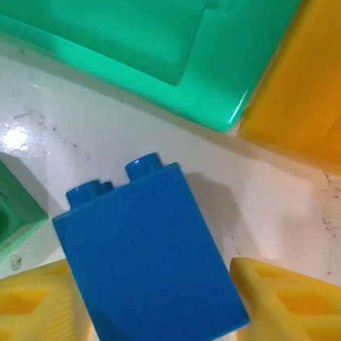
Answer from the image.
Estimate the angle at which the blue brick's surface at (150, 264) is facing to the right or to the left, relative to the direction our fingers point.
0°.
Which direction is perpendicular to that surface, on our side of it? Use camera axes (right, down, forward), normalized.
(0.02, -0.03, -1.00)
